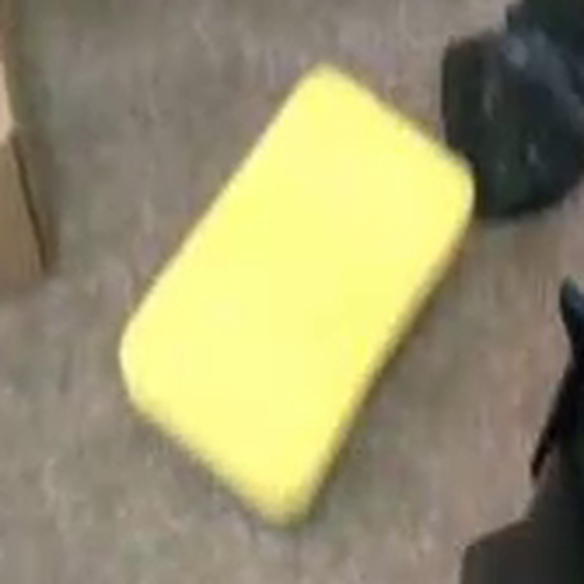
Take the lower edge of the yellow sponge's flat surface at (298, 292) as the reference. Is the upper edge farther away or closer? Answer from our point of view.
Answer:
farther away
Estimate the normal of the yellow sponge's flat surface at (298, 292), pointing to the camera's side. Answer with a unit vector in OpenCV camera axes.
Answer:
[0.01, -0.47, -0.88]
